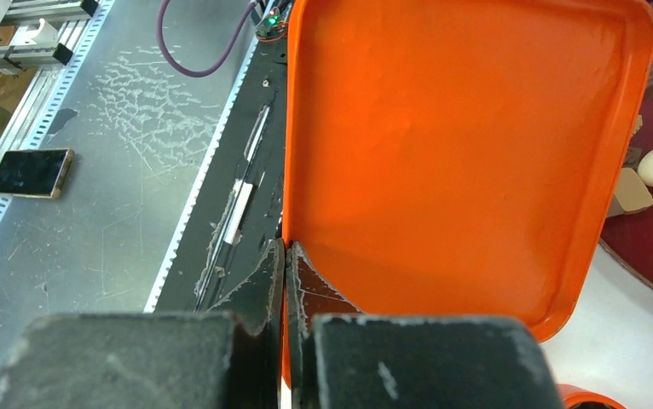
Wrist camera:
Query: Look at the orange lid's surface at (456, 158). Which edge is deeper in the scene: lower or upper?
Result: Lower.
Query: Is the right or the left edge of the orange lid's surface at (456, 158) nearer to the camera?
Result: Left.
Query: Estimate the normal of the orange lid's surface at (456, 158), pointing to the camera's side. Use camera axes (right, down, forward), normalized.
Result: [0.35, 0.33, -0.88]
